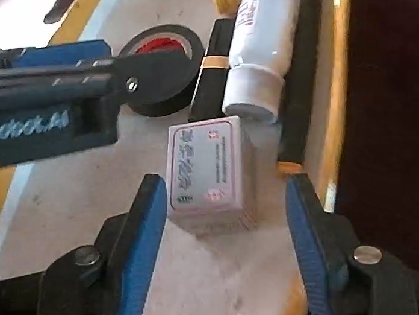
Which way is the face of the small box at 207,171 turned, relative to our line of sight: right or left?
left
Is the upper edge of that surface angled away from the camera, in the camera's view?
yes
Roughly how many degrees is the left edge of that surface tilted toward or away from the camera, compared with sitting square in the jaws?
away by 15 degrees
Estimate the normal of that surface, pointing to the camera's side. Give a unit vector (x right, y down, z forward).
[-0.30, -0.41, -0.86]
